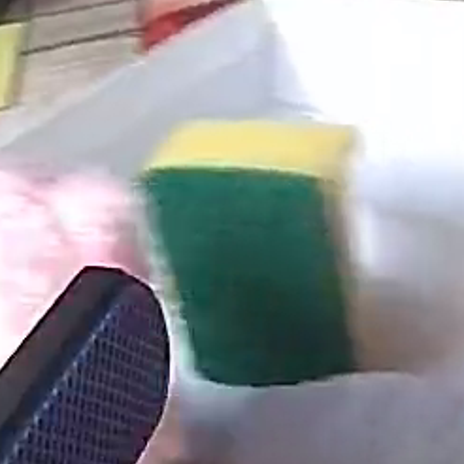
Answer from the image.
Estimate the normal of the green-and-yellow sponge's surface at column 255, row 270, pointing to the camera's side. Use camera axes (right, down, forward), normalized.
[-0.25, 0.49, -0.83]
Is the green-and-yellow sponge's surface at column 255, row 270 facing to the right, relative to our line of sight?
Nope
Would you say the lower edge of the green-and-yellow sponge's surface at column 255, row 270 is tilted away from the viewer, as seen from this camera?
Yep
